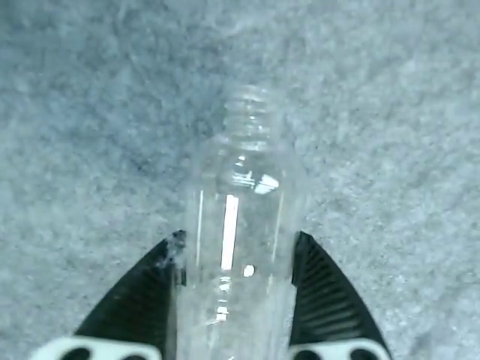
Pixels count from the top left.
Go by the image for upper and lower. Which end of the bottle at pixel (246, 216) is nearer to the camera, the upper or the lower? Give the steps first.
Ends: upper (245, 85); lower (247, 359)
Axis, lower to upper (right, down, forward): [-0.01, -0.96, -0.29]
Result: The upper end.
